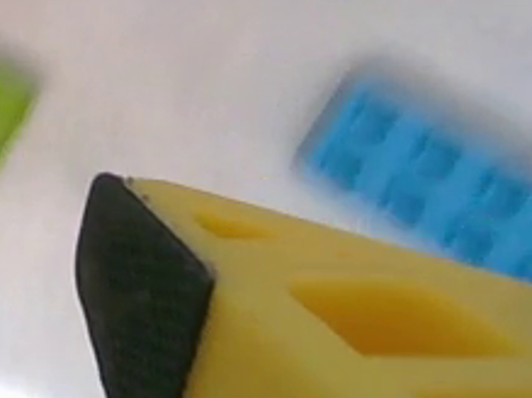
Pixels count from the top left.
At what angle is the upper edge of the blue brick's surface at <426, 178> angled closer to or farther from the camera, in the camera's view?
5° closer
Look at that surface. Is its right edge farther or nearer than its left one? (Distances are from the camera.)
farther
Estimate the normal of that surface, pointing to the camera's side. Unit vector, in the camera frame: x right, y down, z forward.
[0.09, 0.11, -0.99]
